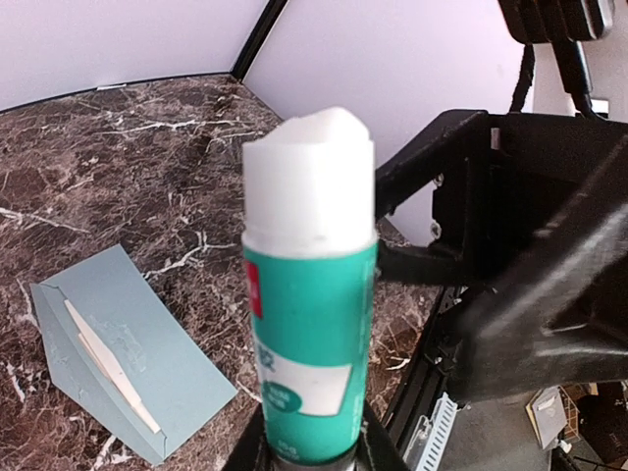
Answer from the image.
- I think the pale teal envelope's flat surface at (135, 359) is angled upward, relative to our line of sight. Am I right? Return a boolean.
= True
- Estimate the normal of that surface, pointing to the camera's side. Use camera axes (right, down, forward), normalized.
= x=0.51, y=-0.59, z=-0.63
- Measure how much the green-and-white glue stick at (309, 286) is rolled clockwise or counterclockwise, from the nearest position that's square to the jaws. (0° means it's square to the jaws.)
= 0 deg
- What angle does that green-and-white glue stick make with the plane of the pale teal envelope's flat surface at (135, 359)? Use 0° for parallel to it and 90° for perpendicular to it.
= 47 deg
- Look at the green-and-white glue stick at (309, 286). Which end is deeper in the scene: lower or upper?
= The lower end
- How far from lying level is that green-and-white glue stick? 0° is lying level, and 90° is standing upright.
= 47 deg
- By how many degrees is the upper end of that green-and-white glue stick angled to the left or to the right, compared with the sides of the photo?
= To the left by 1 deg
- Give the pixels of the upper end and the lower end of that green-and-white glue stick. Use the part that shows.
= (307, 107) and (311, 465)
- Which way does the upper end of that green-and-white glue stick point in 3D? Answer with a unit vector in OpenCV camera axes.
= x=-0.01, y=-0.96, z=-0.28
